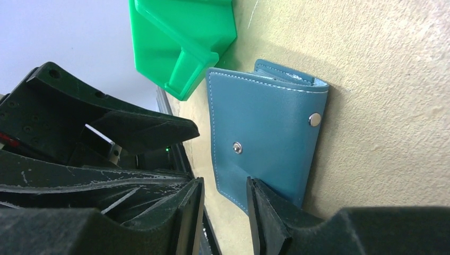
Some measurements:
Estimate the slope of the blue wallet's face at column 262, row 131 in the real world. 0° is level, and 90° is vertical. 19°
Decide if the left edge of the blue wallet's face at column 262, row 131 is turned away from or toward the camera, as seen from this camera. away
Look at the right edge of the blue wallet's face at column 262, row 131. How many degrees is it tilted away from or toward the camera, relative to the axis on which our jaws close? toward by 49°
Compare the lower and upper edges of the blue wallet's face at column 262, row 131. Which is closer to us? upper
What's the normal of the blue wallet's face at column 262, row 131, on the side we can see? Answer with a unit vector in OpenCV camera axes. (-0.77, 0.30, -0.57)
